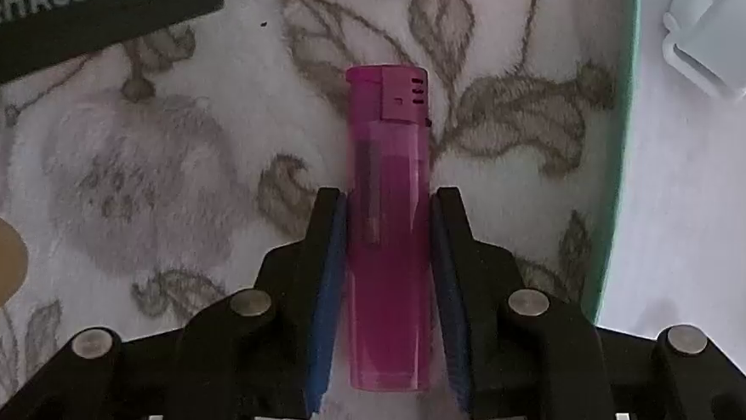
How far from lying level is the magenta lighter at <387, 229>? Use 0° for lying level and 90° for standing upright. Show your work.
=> Ends: upper <386, 66>; lower <388, 391>
Axis, lower to upper (right, down, forward): (0.00, -1.00, -0.06)
Up: (-0.19, 0.02, -0.98)
Result: 2 degrees
